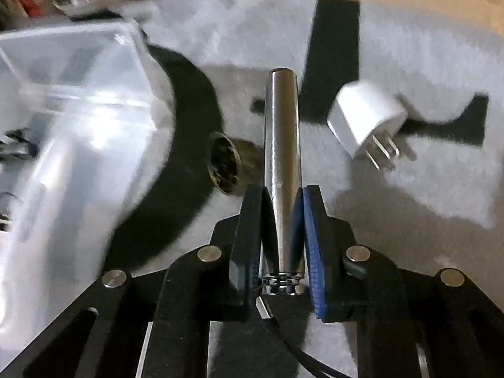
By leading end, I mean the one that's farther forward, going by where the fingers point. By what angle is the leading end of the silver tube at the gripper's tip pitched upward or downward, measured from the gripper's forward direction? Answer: 38° upward
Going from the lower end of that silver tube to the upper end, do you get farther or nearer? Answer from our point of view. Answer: Farther
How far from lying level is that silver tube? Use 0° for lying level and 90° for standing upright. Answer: 0°
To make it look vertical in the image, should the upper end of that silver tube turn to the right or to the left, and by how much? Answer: 0°
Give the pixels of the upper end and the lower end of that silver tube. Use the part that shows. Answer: x=282, y=68 and x=282, y=293
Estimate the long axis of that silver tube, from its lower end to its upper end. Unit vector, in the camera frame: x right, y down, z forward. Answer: [0.05, -0.91, 0.41]
